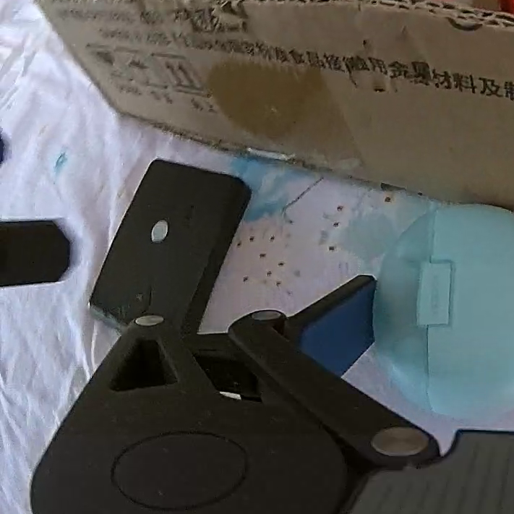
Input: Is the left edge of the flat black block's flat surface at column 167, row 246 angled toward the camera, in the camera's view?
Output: No.
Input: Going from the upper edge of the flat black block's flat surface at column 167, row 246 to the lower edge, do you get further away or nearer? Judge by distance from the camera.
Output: Nearer.
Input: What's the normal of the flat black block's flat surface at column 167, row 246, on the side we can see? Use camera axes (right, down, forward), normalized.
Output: [-0.47, -0.41, -0.78]
